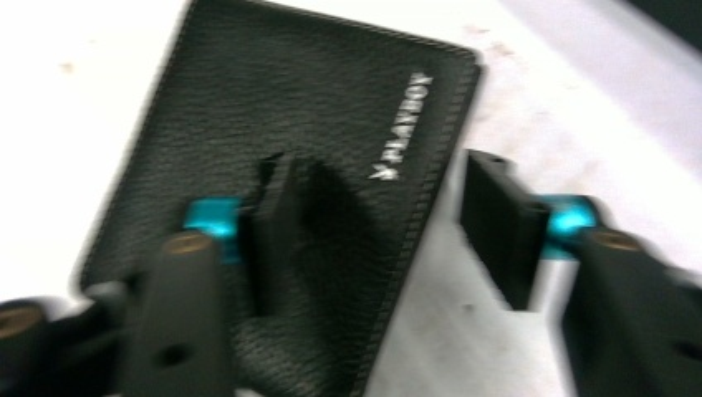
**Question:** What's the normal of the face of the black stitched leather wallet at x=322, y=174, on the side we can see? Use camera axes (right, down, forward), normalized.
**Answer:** (-0.19, -0.12, -0.97)

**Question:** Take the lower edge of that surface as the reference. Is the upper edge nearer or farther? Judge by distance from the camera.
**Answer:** Farther.

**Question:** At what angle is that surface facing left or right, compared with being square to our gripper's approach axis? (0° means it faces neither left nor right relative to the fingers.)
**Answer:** Left by 13 deg.

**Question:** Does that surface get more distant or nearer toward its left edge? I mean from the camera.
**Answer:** More distant.

